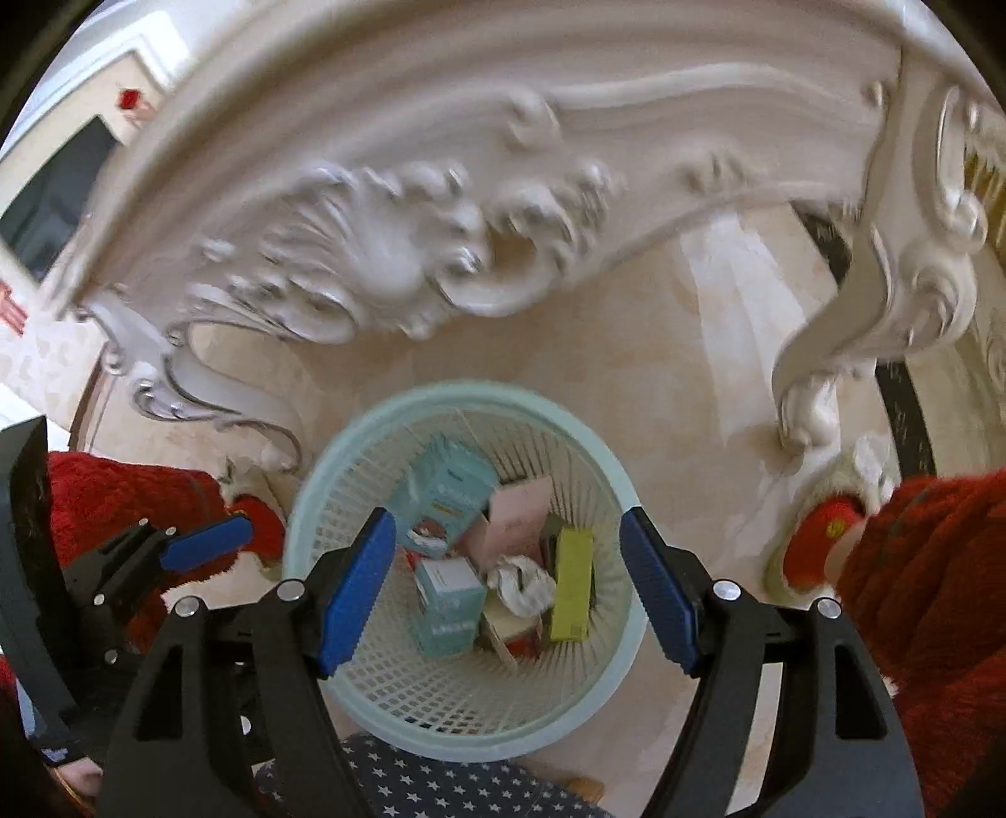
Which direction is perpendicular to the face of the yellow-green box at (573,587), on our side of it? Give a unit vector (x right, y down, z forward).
(-0.08, -0.51, -0.86)
